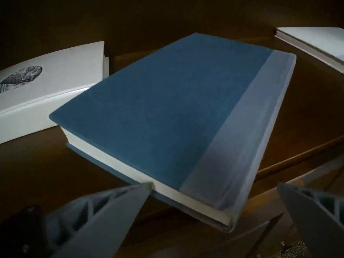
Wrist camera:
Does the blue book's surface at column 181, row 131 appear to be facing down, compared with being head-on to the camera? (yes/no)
no
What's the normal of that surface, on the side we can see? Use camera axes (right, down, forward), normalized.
x=-0.12, y=-0.71, z=-0.70
